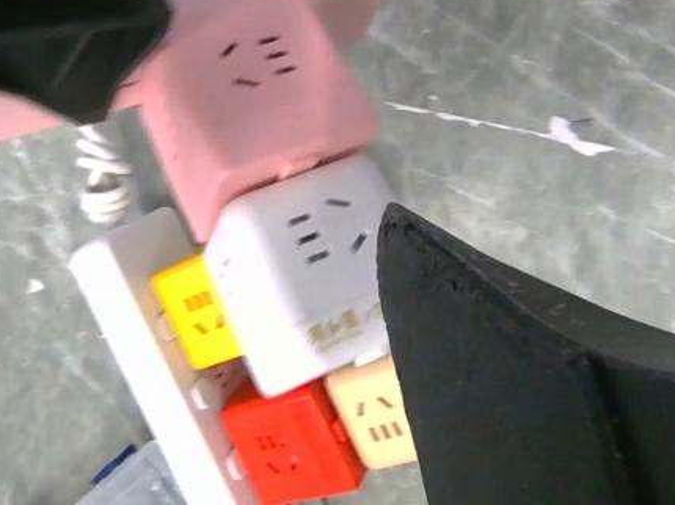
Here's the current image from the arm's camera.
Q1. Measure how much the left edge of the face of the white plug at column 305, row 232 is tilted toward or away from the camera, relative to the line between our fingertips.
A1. toward by 5°

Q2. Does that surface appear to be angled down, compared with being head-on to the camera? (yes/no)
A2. no

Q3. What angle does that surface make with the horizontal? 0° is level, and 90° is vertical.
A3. 43°

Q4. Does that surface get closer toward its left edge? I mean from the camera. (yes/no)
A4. yes

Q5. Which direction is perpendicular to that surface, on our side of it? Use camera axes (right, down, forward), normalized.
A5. [0.27, -0.28, -0.92]

